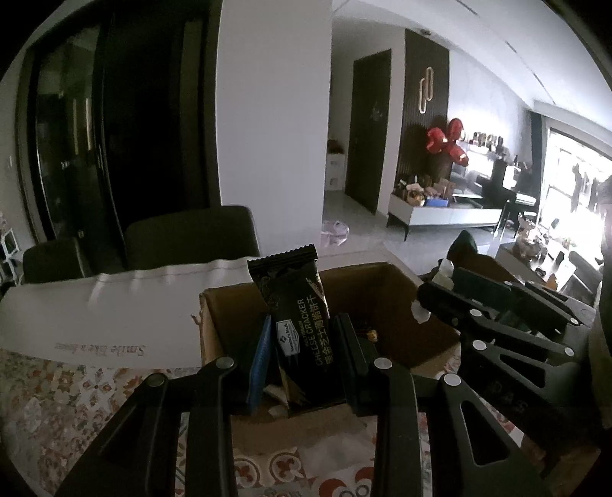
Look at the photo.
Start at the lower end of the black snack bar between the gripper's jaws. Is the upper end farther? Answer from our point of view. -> yes
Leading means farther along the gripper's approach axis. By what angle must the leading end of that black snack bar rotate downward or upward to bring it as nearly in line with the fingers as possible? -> turn it 50 deg downward
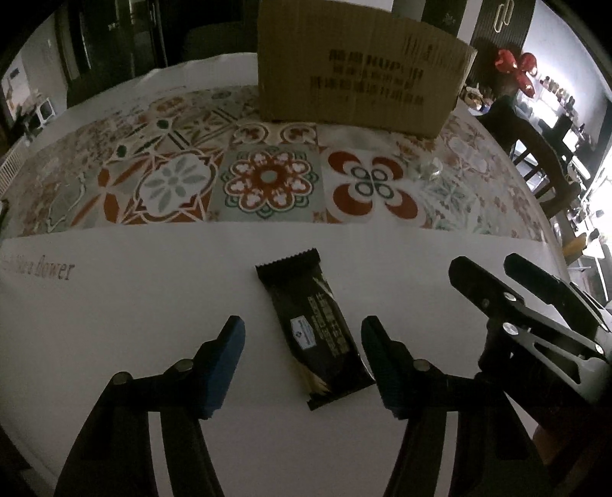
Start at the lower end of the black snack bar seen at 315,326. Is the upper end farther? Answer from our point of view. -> yes
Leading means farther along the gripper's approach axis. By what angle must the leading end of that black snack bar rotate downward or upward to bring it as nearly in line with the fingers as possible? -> turn it 46 deg downward
